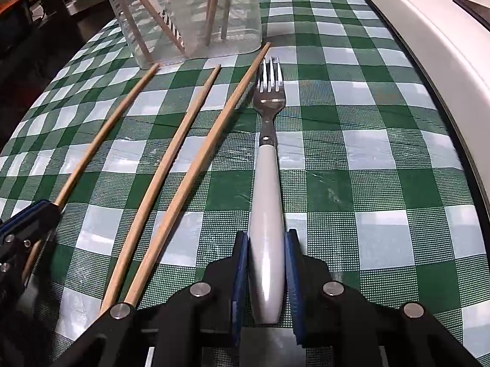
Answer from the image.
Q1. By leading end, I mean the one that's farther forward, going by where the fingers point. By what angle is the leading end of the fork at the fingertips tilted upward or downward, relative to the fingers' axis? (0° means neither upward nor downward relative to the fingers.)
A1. Upward by 38°

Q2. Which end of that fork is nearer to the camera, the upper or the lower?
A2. The lower end

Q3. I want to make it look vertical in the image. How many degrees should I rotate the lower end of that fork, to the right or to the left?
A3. 0°

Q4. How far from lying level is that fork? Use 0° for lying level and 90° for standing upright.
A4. 4°

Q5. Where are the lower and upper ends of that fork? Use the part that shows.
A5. column 266, row 323 and column 267, row 57

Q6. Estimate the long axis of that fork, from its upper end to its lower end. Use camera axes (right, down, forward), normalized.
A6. (-0.05, 0.81, -0.58)

